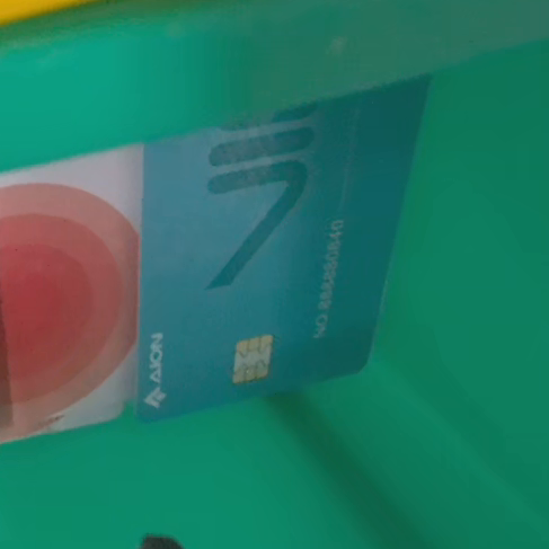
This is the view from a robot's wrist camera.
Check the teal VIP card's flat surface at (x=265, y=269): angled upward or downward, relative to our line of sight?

Downward.

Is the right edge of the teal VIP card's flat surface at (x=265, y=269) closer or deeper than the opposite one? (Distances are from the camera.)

Deeper.

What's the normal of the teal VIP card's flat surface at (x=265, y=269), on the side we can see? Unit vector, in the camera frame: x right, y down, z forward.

x=0.53, y=0.51, z=-0.68

